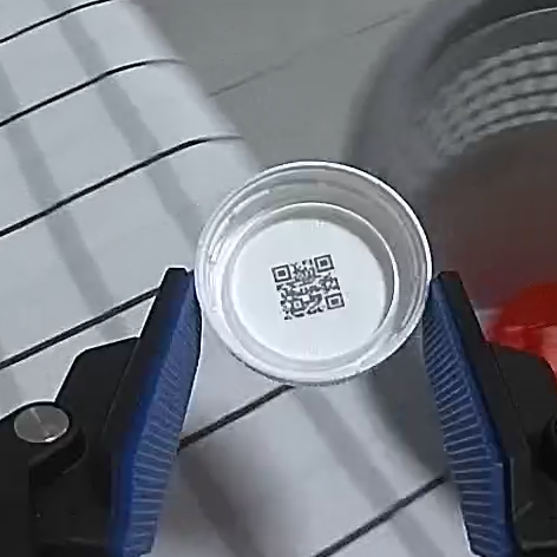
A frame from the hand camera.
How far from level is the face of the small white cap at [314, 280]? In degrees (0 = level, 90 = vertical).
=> 14°
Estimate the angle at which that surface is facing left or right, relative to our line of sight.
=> 5° right
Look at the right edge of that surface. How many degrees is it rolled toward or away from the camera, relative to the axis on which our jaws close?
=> 4° away from the camera
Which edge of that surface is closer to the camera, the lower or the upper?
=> the lower edge
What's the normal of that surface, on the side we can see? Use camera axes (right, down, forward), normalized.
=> x=0.04, y=-0.25, z=-0.97
